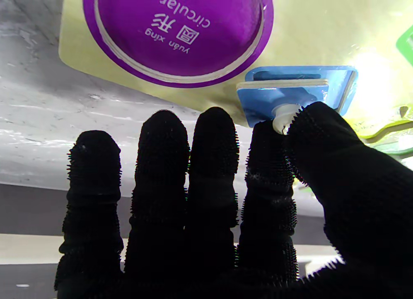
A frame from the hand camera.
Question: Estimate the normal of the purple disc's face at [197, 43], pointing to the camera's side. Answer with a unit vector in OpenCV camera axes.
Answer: [-0.01, 0.94, -0.35]

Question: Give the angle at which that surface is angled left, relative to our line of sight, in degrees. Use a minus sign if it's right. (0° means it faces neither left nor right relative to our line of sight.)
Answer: 2

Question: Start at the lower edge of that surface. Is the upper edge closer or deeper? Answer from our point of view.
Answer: Closer.

